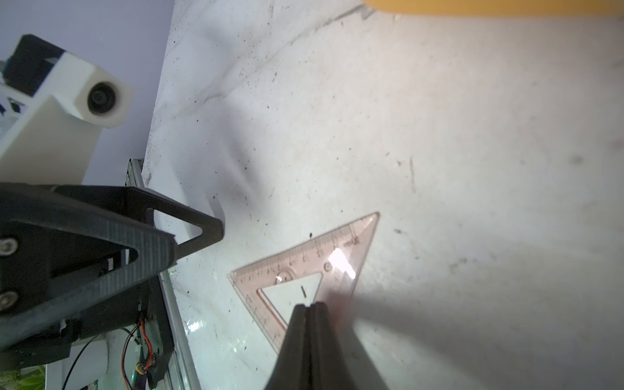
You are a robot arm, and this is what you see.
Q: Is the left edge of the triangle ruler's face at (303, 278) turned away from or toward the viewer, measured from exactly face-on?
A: away from the viewer
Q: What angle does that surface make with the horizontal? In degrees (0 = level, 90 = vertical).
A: 1 degree
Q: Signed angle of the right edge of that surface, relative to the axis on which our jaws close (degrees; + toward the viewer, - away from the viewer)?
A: 42
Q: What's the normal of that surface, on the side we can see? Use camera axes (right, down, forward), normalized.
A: (-0.66, -0.04, -0.75)
